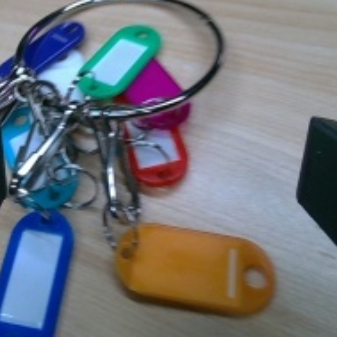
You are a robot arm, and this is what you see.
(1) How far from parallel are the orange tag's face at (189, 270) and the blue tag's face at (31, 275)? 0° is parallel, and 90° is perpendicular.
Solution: 3°
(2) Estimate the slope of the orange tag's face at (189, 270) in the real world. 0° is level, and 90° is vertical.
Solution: 4°
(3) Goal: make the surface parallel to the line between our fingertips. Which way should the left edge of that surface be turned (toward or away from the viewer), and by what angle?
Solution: Turn it toward the viewer by 4°
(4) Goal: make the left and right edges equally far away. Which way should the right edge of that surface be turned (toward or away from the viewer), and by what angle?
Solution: Turn it toward the viewer by 5°
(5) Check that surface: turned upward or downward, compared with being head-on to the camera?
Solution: Up
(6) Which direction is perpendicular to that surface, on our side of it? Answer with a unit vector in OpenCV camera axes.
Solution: x=0.04, y=-0.39, z=-0.92
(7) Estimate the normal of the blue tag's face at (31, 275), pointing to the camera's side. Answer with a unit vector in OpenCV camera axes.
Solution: x=0.01, y=-0.42, z=-0.91
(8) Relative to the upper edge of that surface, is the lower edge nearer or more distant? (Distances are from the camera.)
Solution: Nearer
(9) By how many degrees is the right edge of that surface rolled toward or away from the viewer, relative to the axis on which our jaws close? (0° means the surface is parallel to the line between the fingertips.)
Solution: Toward by 6°
